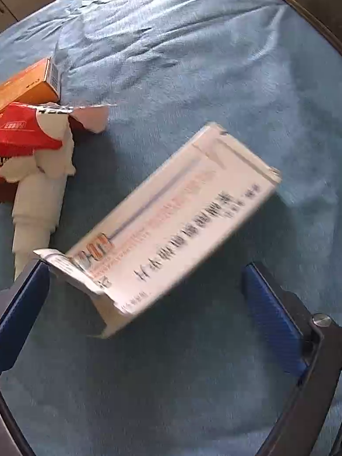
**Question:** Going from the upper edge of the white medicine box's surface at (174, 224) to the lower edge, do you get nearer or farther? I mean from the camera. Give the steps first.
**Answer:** Normal (right, down, forward): (-0.32, -0.28, -0.91)
Result: nearer

